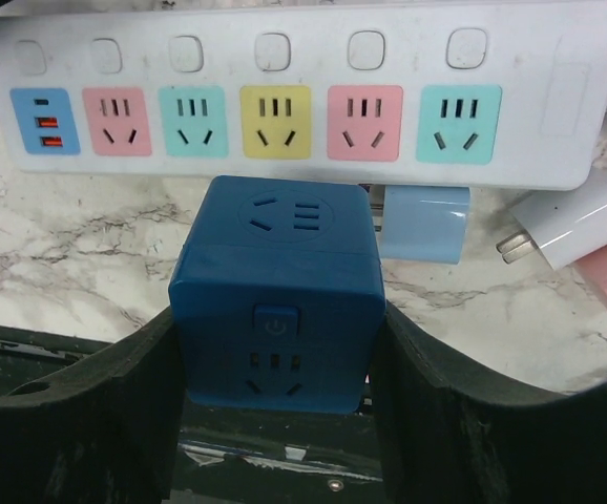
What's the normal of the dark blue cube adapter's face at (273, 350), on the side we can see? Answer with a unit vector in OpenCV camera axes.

x=-0.03, y=0.53, z=-0.84

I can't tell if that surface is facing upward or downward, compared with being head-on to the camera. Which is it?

down

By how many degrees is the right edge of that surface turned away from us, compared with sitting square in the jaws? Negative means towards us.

-2

